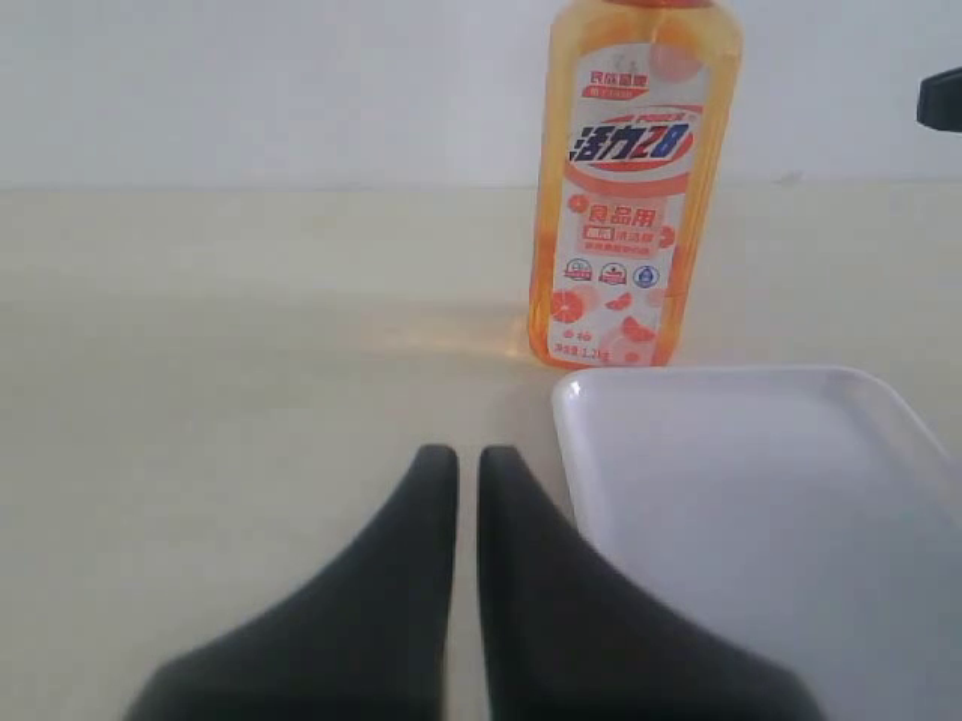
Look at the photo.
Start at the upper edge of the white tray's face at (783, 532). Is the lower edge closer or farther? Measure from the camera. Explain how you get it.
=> Normal (right, down, forward): x=0.02, y=-0.80, z=-0.60
Result: Closer.
